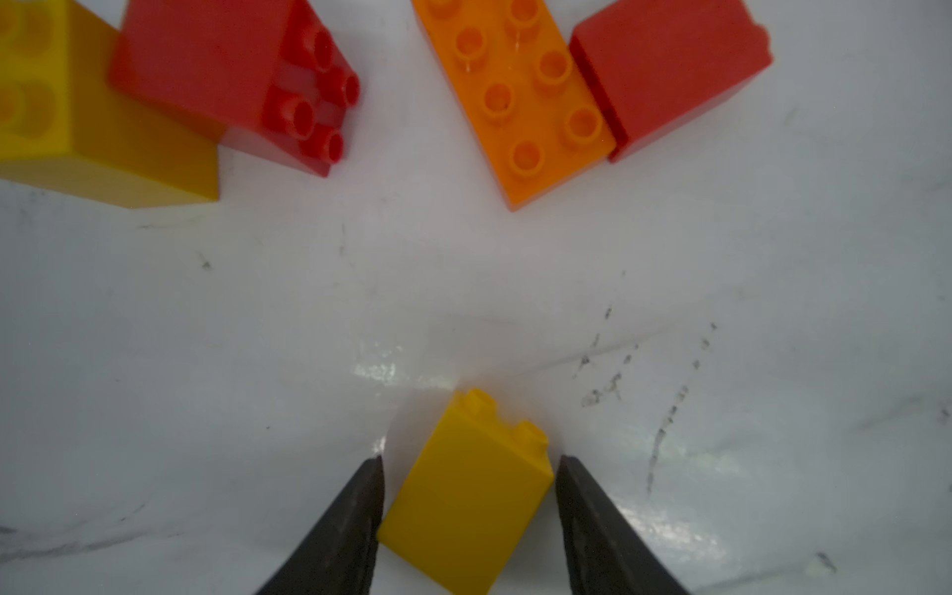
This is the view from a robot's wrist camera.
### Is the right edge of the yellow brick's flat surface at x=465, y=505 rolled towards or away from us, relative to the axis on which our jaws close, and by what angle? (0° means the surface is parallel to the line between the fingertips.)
Towards us by 2°.

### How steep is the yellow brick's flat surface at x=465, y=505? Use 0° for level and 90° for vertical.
3°.

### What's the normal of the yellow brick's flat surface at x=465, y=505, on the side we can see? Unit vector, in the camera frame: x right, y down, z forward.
[-0.03, -0.01, -1.00]

